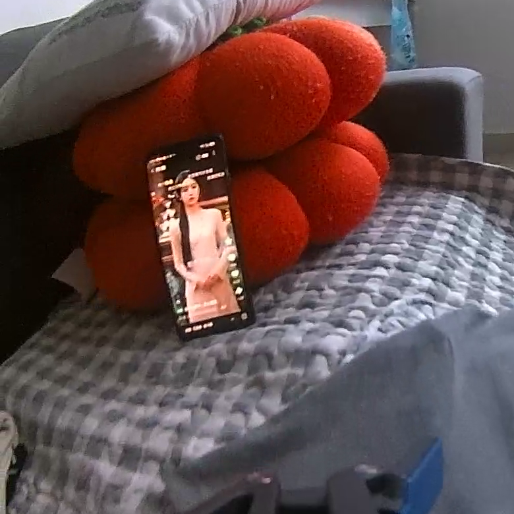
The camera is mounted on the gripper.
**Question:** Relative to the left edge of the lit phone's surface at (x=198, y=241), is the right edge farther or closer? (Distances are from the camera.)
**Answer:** Closer.

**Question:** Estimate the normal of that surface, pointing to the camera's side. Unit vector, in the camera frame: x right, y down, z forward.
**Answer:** [-0.16, 0.11, -0.98]

